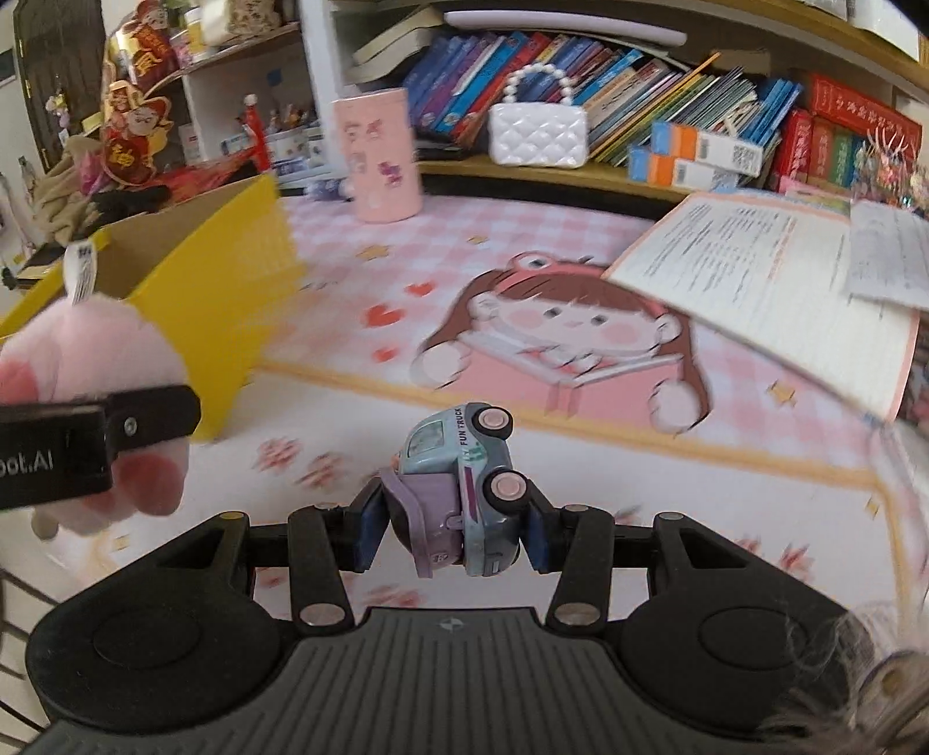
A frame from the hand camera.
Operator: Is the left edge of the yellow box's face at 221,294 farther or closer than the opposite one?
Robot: closer
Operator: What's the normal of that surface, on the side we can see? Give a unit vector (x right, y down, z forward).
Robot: [1.00, -0.05, -0.05]
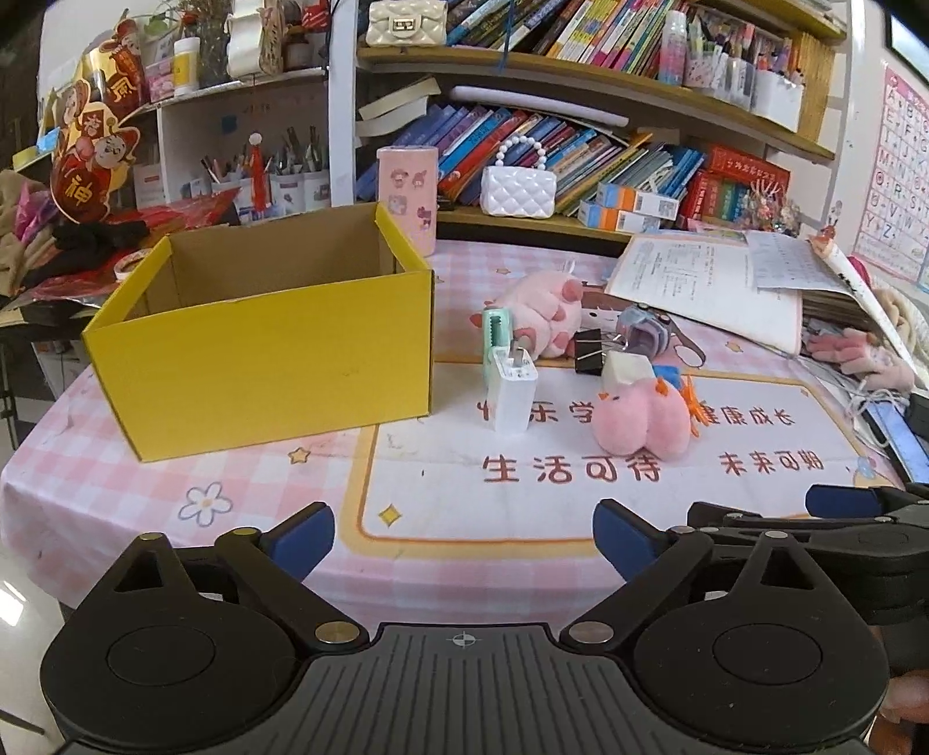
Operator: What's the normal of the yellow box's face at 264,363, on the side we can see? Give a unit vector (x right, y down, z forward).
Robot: [0.33, 0.56, -0.76]
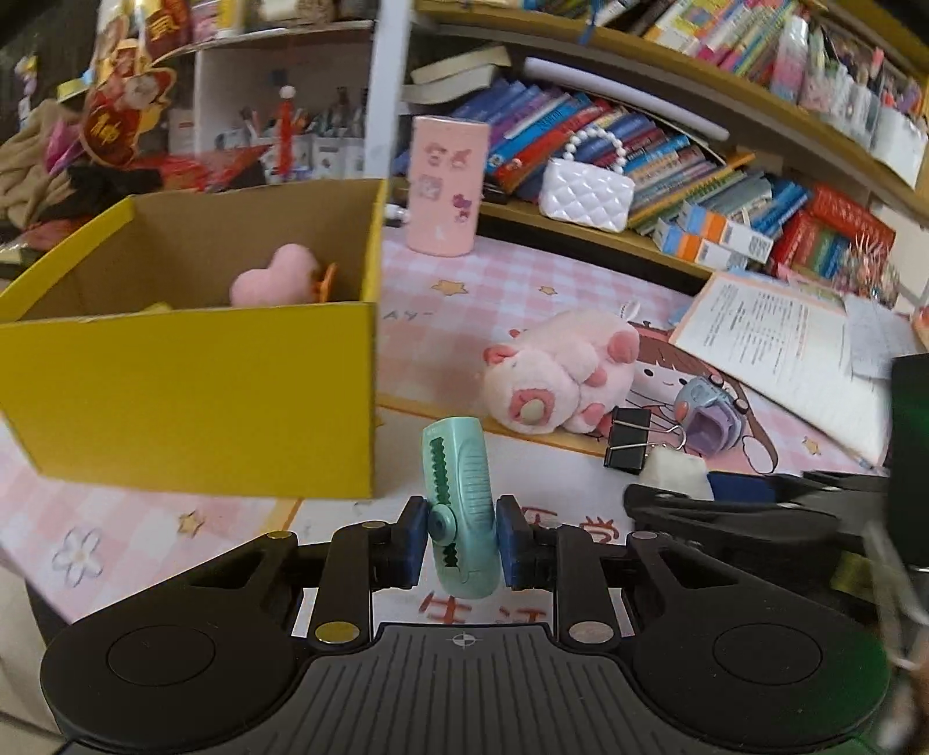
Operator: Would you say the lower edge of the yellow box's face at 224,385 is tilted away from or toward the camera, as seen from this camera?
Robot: away
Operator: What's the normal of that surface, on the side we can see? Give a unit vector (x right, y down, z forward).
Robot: [0.14, 0.62, -0.77]
